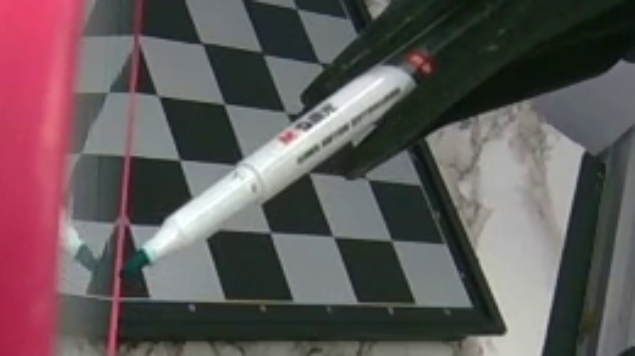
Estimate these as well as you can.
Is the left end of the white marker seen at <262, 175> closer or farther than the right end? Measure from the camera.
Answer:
closer
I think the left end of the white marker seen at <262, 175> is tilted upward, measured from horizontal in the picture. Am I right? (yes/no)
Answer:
no
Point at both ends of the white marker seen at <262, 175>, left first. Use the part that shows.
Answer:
<129, 268> and <411, 71>
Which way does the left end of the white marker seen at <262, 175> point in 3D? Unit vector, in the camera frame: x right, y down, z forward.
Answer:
[-0.71, 0.46, -0.53]
